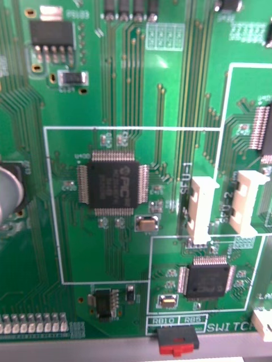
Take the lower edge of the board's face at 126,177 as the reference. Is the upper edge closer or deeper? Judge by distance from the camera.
closer
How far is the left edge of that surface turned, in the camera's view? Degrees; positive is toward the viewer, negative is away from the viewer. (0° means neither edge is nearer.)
2
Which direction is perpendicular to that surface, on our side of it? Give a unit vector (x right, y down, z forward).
[0.07, 0.36, -0.93]
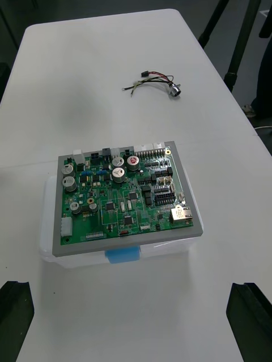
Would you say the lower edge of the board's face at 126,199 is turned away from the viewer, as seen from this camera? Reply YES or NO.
NO
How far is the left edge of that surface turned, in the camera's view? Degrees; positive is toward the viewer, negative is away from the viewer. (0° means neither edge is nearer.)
-5
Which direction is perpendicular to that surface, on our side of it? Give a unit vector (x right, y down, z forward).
[-0.04, -0.53, -0.85]
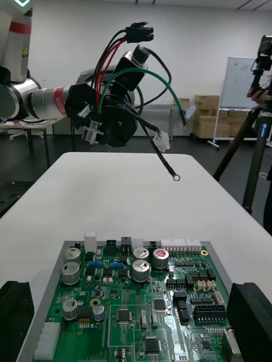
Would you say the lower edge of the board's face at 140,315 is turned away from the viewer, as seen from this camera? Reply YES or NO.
NO
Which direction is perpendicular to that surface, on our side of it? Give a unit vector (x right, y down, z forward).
[0.04, -0.91, -0.41]
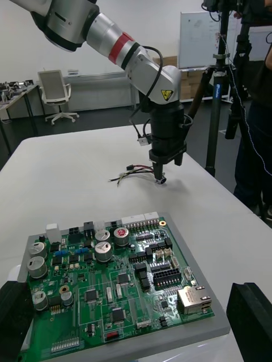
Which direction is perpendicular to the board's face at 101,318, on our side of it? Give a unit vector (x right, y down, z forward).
[-0.05, -0.85, -0.52]
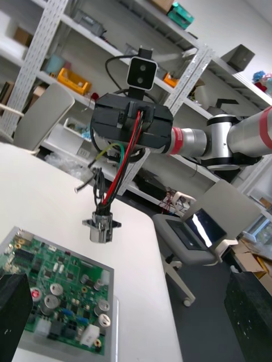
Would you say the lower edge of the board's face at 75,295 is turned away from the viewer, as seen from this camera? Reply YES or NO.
NO
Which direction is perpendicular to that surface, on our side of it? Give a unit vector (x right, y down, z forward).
[0.52, -0.80, -0.29]
